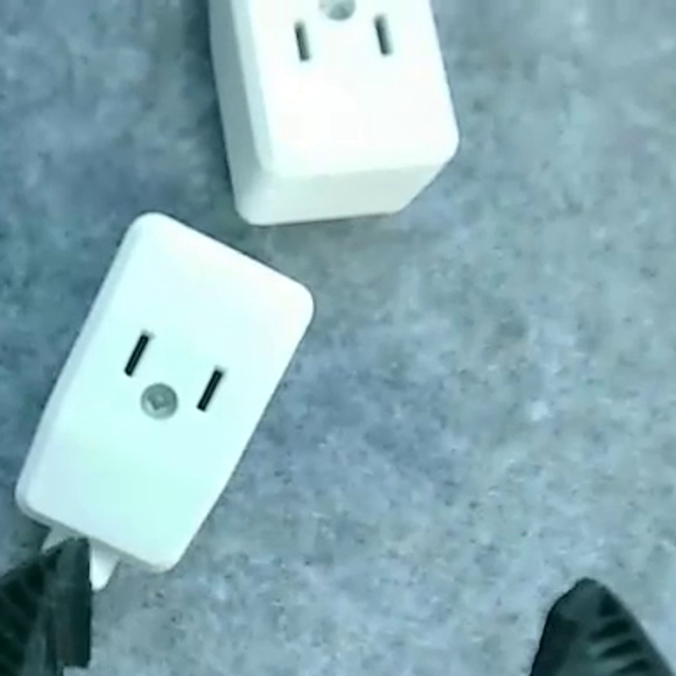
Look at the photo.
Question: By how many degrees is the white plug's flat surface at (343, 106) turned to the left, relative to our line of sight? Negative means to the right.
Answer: -17

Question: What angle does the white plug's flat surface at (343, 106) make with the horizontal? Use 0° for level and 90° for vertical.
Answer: 5 degrees

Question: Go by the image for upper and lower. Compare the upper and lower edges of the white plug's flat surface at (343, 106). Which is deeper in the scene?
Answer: Upper

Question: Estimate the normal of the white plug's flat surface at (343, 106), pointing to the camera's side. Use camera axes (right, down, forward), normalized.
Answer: x=0.28, y=-0.18, z=-0.94

